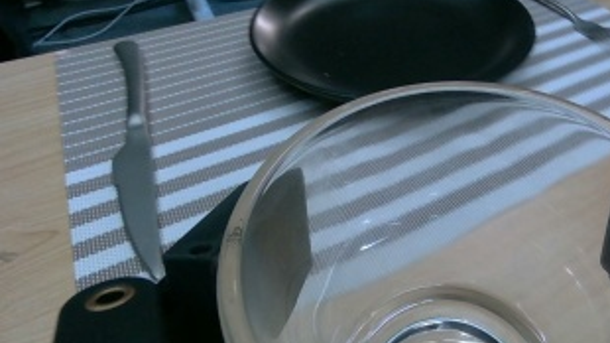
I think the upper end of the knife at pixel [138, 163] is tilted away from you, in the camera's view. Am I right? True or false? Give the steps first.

Ends: upper [132, 42]; lower [144, 281]
Axis, lower to upper (right, down, forward): x=-0.25, y=-0.69, z=0.68
Result: true

